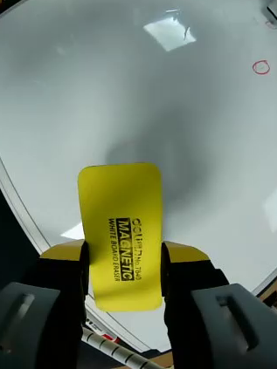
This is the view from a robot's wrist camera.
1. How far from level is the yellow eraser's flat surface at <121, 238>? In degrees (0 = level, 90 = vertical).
4°.
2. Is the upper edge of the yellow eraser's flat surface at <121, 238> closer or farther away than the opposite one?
Closer.
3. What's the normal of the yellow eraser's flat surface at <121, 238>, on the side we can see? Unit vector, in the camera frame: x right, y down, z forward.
[0.02, 0.12, -0.99]
